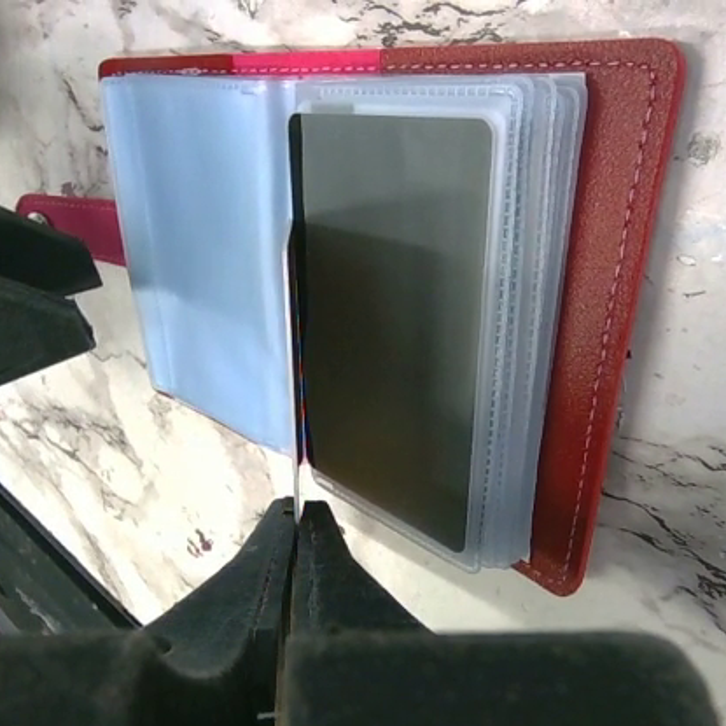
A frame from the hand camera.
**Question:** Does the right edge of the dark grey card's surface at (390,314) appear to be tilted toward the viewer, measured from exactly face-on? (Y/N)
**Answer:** Y

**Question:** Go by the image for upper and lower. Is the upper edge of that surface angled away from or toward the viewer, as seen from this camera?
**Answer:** toward

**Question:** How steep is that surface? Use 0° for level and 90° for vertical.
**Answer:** 5 degrees

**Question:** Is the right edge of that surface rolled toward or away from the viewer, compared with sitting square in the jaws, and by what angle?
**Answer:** 48 degrees toward

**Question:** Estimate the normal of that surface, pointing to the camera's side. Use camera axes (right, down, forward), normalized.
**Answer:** [-0.71, 0.26, -0.65]

